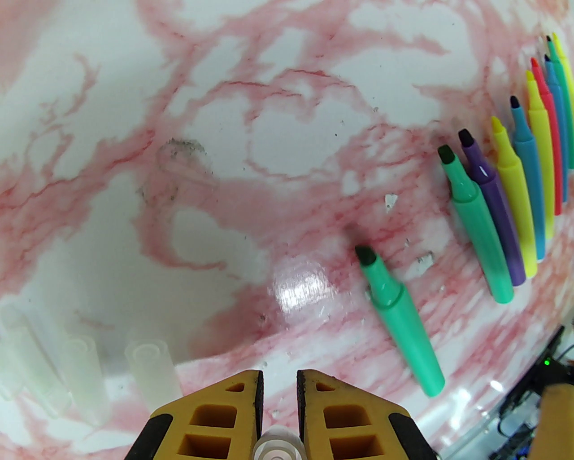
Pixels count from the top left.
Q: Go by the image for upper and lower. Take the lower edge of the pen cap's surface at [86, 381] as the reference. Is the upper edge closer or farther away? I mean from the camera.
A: closer
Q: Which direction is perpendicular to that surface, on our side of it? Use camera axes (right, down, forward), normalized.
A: [0.33, 0.26, -0.91]
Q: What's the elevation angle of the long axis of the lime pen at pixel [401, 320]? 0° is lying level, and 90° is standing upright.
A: 4 degrees
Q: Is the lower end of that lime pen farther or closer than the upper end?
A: farther
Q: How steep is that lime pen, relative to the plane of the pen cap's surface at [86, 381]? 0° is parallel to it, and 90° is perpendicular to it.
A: 4 degrees
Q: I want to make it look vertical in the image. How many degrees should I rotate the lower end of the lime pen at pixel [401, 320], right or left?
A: turn it 28 degrees left
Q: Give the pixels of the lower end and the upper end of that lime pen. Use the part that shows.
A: [438, 394] and [358, 245]
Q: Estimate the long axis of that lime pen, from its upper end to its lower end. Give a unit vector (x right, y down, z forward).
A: [0.55, 0.76, 0.34]
